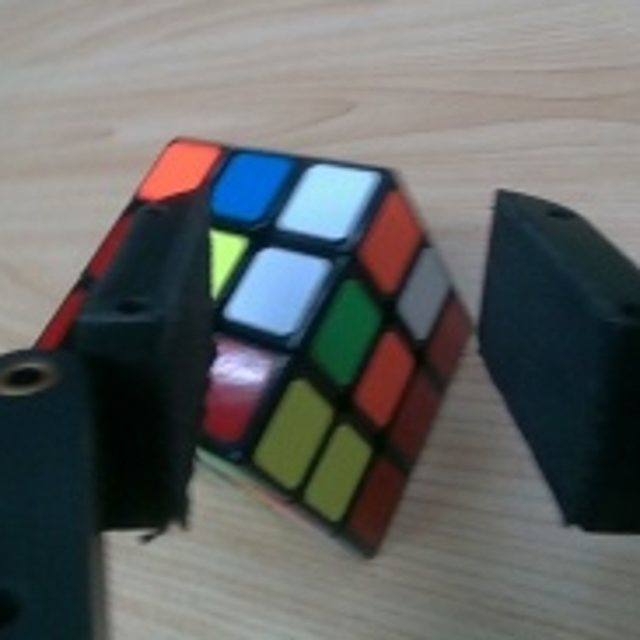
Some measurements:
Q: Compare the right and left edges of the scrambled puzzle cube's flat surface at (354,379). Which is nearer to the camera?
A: Left
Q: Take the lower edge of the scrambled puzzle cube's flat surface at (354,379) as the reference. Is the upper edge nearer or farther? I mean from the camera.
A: Nearer
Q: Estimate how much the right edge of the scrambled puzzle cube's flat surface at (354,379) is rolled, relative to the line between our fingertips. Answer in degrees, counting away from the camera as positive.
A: 48
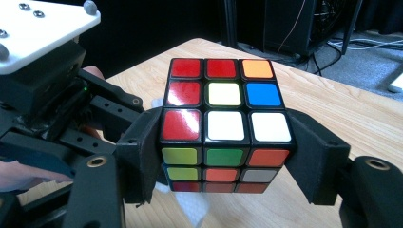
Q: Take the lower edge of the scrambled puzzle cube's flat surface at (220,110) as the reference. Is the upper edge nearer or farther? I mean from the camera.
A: Farther
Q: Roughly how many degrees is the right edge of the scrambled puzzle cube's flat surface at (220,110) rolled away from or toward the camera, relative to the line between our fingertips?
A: Toward by 1 degree
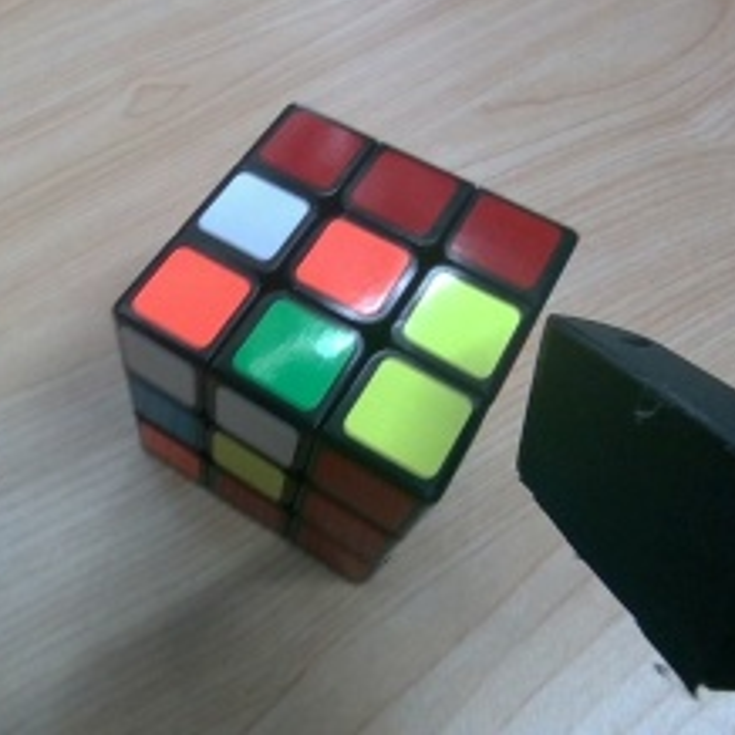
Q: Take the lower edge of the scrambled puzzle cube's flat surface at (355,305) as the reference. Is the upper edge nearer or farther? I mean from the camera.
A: Farther
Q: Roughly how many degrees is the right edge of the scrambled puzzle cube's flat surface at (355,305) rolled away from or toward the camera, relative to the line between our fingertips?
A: Toward by 2 degrees
